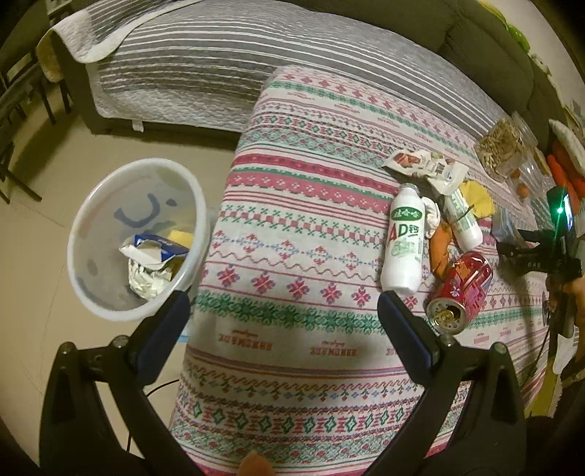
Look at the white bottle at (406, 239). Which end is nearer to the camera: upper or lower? Lower
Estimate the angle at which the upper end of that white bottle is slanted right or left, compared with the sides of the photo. 6 deg right
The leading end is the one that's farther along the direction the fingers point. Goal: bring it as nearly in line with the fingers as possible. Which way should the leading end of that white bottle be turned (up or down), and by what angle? Turn it 48 deg down
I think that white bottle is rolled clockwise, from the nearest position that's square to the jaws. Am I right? Yes
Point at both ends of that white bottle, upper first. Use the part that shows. (409, 183) and (398, 295)
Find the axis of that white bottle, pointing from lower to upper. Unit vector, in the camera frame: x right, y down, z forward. x=0.33, y=-0.85, z=0.41
